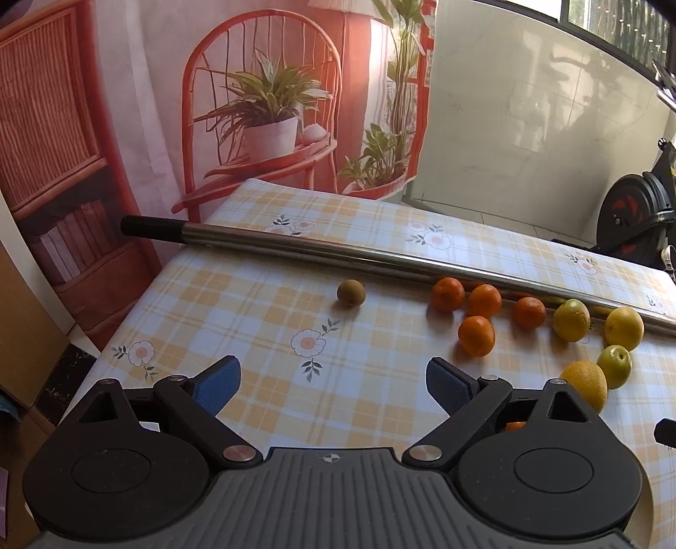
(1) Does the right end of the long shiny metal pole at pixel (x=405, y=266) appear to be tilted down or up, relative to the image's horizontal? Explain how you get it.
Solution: Ends: right (x=622, y=310); left (x=181, y=233)
Result: Down
